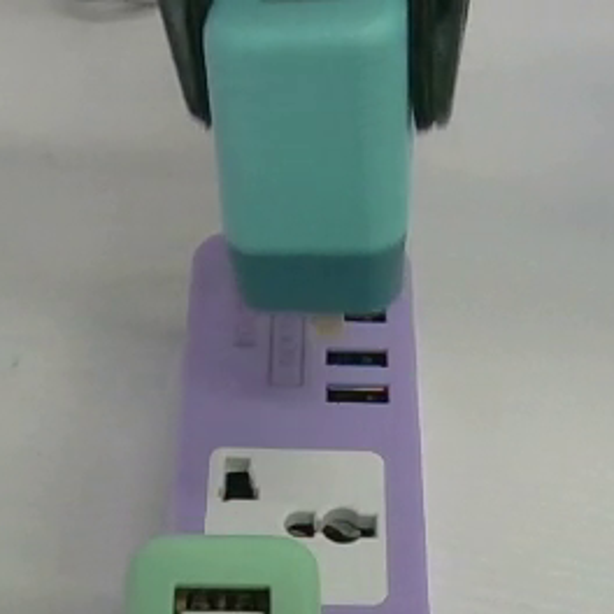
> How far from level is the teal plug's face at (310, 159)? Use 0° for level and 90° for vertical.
80 deg
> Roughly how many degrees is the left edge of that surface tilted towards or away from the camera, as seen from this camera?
7 deg away
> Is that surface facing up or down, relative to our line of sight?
down
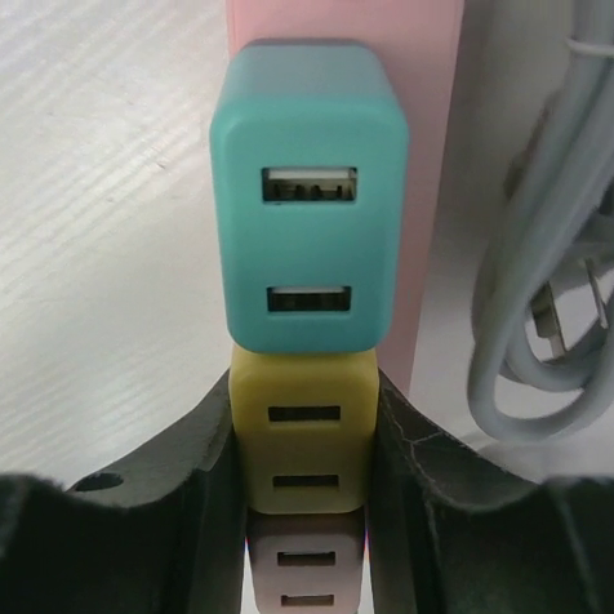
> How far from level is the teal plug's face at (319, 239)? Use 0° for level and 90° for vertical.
1 deg
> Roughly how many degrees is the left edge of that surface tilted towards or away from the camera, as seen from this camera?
4 deg towards
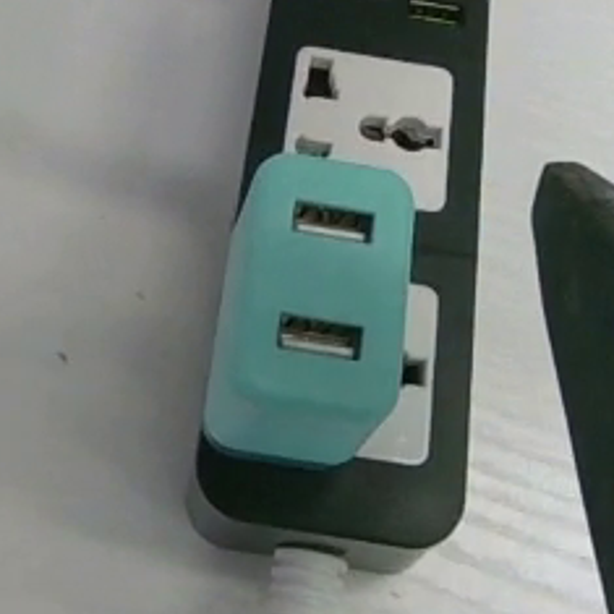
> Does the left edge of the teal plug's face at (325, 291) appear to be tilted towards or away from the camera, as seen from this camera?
towards
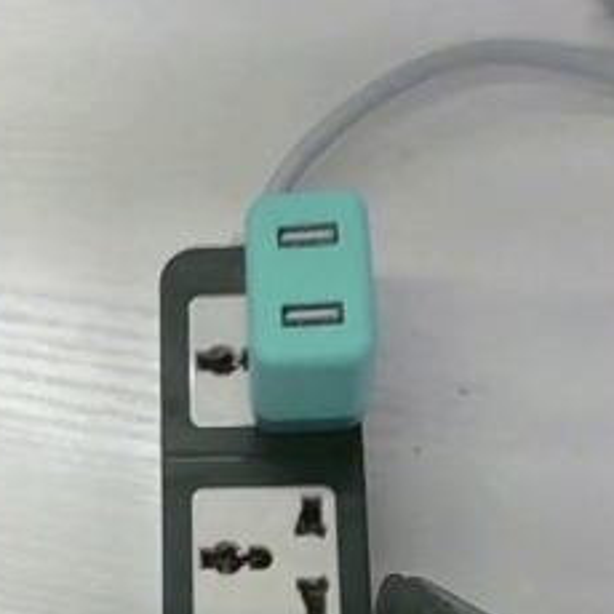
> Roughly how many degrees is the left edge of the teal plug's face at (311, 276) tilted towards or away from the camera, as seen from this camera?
2 deg towards
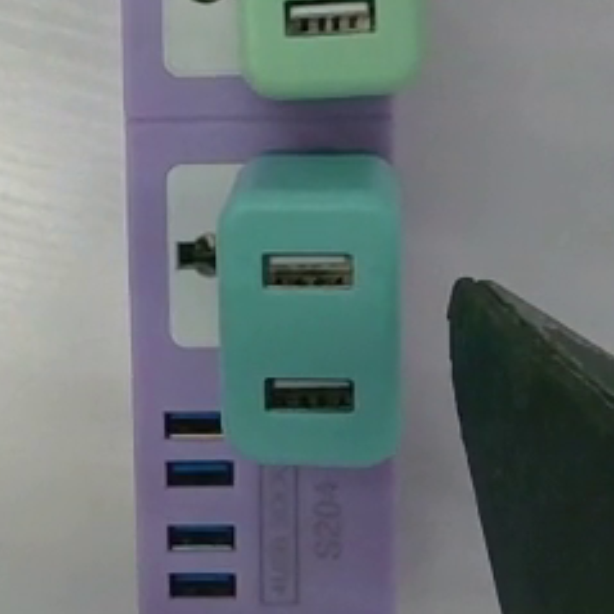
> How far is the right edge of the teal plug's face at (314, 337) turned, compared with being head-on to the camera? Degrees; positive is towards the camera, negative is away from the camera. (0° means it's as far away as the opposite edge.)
1
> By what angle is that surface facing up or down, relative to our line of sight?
17 deg down
